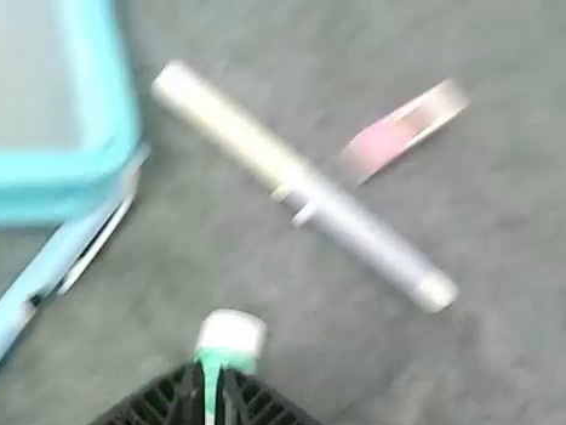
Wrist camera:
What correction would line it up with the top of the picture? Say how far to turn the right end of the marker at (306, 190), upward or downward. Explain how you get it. Ends: right (449, 304); left (161, 72)
Result: Turn it 39 degrees upward
